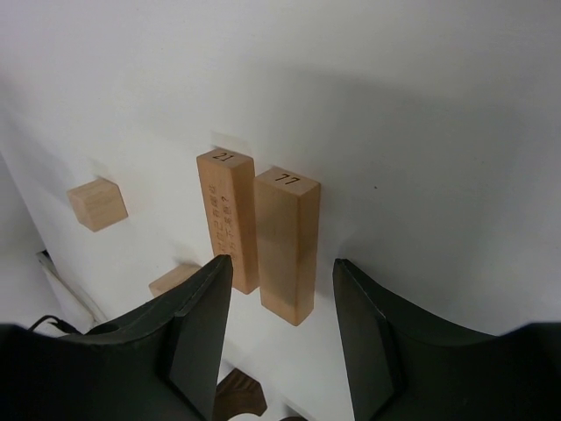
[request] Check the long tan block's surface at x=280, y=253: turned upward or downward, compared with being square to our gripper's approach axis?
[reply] upward
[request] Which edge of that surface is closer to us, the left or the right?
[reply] the right edge
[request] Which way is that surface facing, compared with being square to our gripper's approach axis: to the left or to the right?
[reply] to the left
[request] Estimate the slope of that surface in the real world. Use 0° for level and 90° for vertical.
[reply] 2°
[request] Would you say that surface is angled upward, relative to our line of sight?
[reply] no
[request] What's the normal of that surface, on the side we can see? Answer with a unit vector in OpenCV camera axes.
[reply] (-0.66, 0.41, -0.62)
